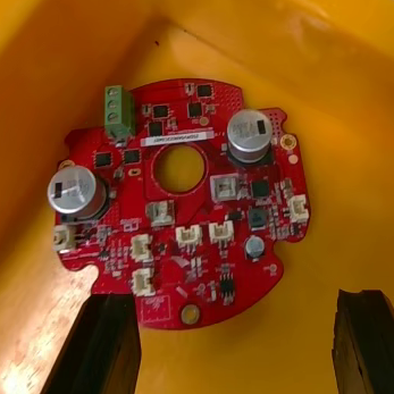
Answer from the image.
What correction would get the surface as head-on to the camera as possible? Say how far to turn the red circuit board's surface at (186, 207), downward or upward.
turn it down by 11°

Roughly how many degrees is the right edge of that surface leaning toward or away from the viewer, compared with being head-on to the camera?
toward by 7°

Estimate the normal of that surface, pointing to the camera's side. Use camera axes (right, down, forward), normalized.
x=-0.09, y=-0.20, z=-0.97

